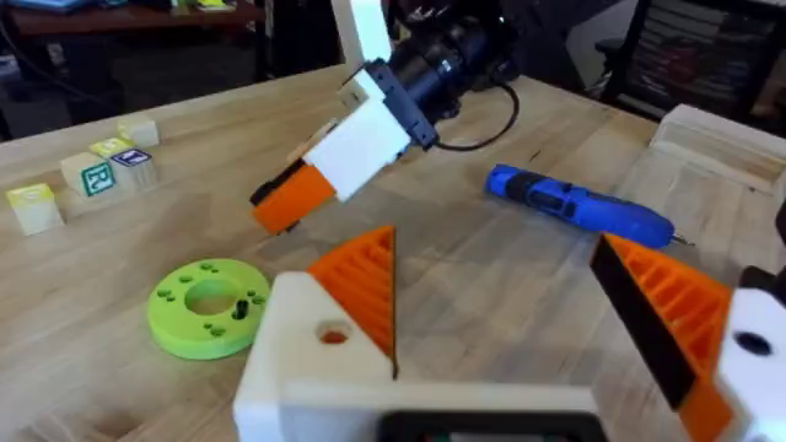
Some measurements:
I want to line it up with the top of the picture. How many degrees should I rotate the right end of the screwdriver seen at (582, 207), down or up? Turn it 19 deg up.
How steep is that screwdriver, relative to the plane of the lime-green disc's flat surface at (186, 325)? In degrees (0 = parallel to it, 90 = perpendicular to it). 2 deg.
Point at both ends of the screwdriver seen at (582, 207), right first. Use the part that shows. (693, 244) and (488, 174)
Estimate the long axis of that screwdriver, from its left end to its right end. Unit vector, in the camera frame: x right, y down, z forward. [0.87, 0.36, -0.34]
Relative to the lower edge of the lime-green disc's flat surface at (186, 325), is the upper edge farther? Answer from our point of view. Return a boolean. True
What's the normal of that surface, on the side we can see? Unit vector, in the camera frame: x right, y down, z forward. [0.14, -0.80, -0.59]
